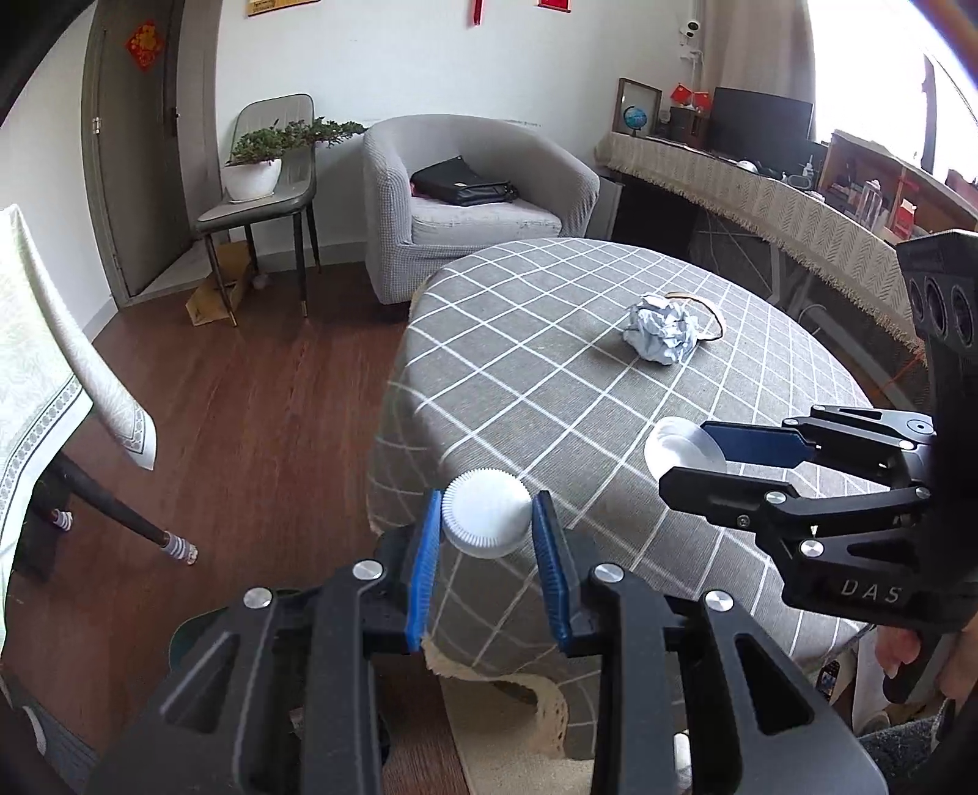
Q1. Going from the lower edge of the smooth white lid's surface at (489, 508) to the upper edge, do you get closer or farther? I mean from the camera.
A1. farther

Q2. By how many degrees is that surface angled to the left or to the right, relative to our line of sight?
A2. 4° right

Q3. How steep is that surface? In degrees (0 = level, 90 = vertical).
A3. 6°

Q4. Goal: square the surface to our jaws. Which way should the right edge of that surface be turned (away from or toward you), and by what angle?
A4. turn it 3° toward me

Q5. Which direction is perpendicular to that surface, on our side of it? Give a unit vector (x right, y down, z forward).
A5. [0.07, -0.66, -0.75]

